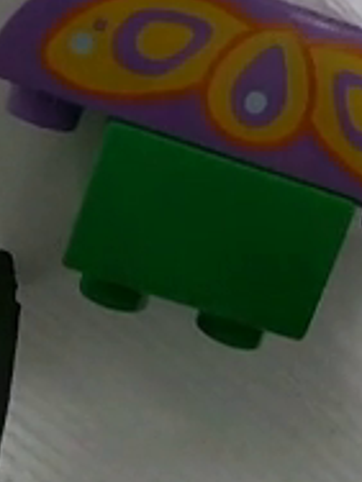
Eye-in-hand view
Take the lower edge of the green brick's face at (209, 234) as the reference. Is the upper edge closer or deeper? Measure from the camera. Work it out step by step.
Normal (right, down, forward): (-0.09, 0.34, -0.94)
Result: closer

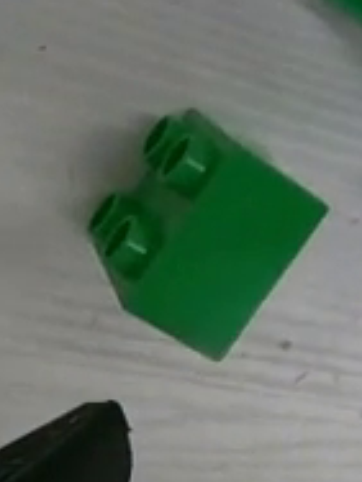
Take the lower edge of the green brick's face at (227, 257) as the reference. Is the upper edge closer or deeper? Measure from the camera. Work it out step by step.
Normal (right, down, forward): (0.20, 0.29, -0.94)
Result: closer

